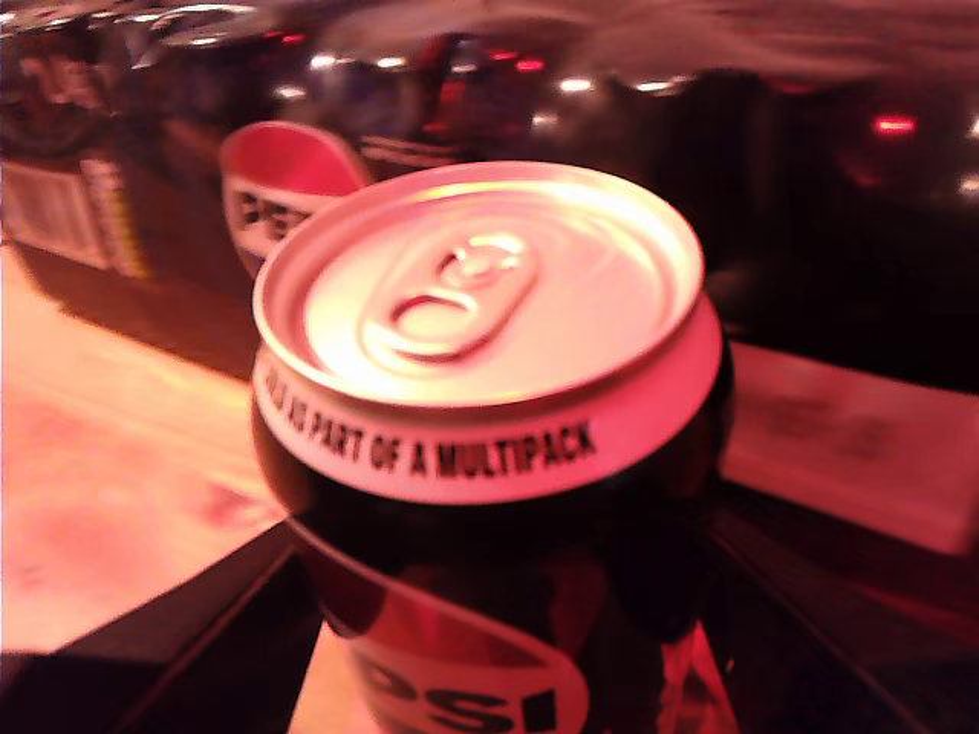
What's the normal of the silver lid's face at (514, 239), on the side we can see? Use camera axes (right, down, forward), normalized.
x=-0.13, y=-0.70, z=-0.70
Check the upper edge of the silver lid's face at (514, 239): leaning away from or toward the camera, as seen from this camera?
Away from the camera
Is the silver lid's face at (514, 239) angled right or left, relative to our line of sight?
Left
